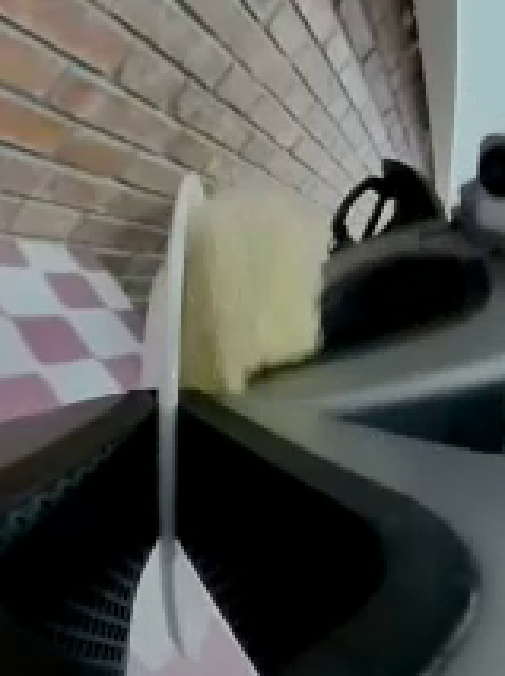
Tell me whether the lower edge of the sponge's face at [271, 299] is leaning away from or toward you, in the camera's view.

Away.

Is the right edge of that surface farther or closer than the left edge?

Farther.

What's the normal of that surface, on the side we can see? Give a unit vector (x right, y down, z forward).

[0.68, 0.32, -0.66]

